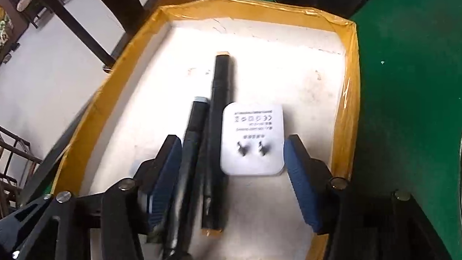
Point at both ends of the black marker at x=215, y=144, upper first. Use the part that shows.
x=222, y=52 and x=210, y=234
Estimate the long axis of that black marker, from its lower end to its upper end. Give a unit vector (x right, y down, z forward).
[0.04, -0.95, 0.30]
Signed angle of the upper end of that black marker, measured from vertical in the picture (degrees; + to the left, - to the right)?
-4
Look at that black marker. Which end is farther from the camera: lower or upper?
upper
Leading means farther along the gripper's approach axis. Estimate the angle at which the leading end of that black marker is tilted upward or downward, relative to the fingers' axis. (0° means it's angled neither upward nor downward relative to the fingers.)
up by 45°
